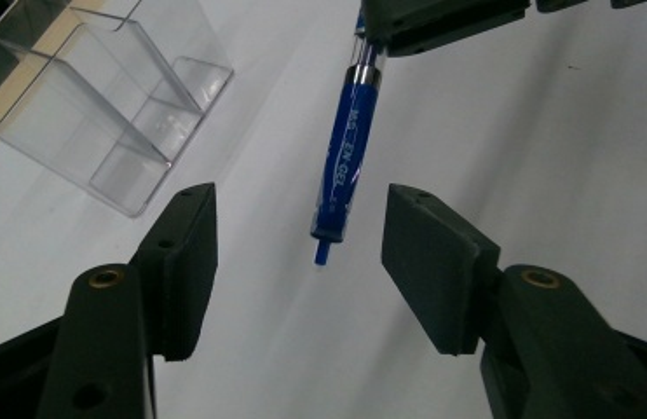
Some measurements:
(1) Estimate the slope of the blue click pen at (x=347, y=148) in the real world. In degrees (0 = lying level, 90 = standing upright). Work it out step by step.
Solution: Ends: upper (x=378, y=17); lower (x=319, y=264)
Axis, lower to upper (right, down, forward): (0.22, -0.97, -0.13)
Up: (-0.17, -0.39, -0.91)
Result: 27 deg.
